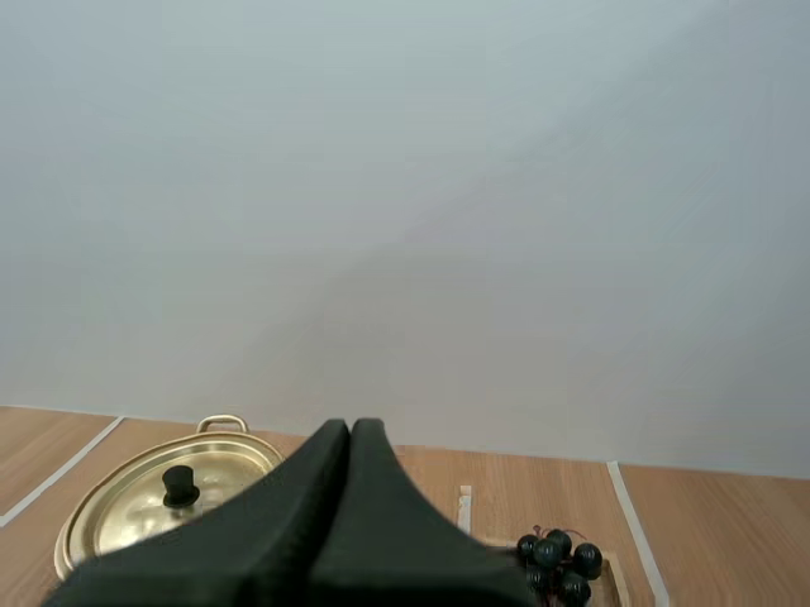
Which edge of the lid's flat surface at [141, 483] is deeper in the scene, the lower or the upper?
upper

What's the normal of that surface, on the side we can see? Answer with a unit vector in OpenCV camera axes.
[-0.04, -0.94, -0.35]

